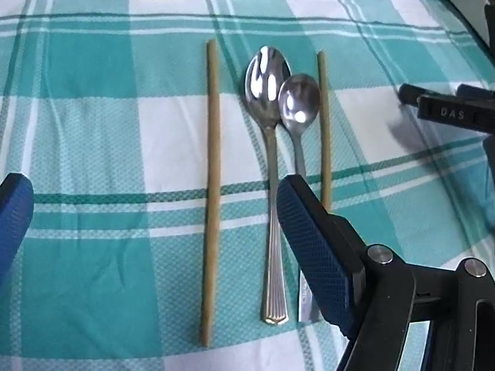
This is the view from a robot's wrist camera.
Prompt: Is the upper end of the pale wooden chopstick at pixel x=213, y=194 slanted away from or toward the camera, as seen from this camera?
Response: away from the camera

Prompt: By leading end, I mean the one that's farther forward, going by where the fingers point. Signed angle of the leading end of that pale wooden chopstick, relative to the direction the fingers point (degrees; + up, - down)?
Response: 32

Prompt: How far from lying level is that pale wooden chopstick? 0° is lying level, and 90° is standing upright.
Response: 0°

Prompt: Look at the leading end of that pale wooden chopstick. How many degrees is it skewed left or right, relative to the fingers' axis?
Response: right by 7°

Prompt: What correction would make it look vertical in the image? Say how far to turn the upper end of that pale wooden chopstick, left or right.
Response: turn it left by 1°

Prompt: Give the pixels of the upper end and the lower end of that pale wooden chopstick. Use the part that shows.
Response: x=212, y=38 and x=206, y=347

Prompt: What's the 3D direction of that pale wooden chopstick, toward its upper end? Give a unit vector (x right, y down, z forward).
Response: (-0.04, -0.89, 0.45)

